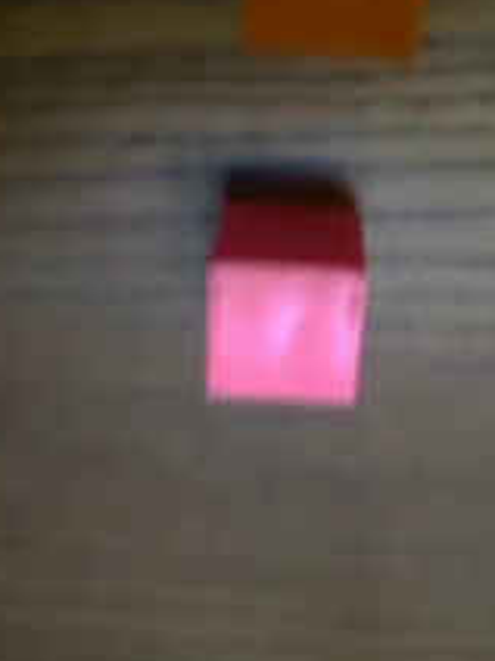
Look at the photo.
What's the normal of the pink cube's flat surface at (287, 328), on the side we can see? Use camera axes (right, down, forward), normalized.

(-0.04, 0.47, -0.88)

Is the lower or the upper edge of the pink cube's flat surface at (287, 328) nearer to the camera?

the upper edge

